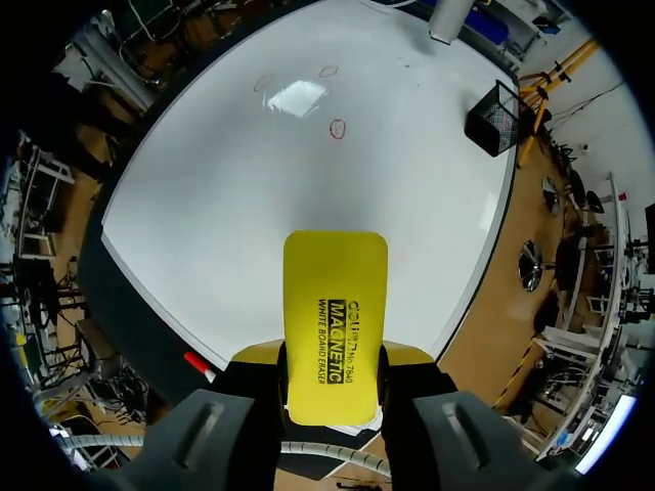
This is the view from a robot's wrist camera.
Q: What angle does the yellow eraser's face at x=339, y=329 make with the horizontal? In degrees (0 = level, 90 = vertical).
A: 1 deg.
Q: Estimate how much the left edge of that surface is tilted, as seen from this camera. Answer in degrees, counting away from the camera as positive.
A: -6
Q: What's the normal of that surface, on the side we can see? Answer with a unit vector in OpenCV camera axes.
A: (0.04, -0.08, -1.00)
